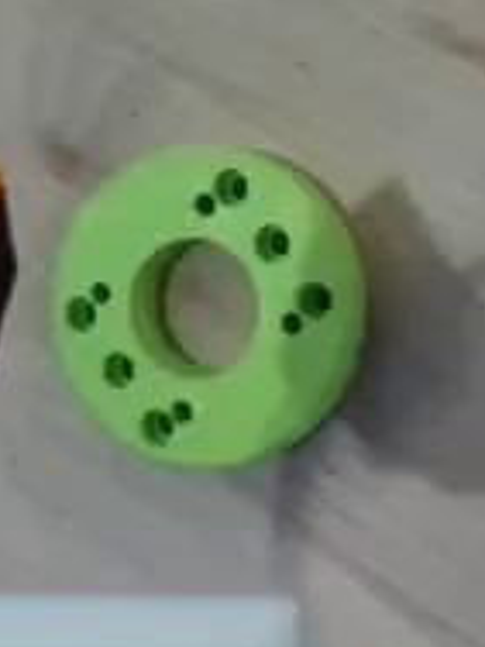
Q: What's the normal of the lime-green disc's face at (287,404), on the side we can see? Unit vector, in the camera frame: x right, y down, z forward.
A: x=-0.33, y=0.08, z=-0.94
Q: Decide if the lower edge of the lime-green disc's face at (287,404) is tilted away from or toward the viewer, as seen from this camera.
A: Away from the viewer.
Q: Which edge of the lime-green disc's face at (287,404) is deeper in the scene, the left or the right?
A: The left edge.
